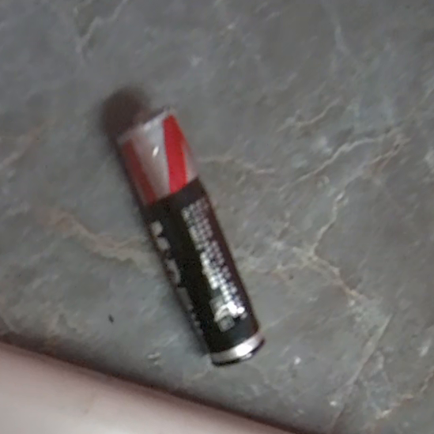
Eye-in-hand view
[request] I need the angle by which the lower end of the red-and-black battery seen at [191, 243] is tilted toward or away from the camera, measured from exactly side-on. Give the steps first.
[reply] Ends: lower [239, 362]; upper [140, 117]
Axis, upper to lower (right, down, forward): [0.40, 0.90, 0.17]
Result: 11 deg away from the camera
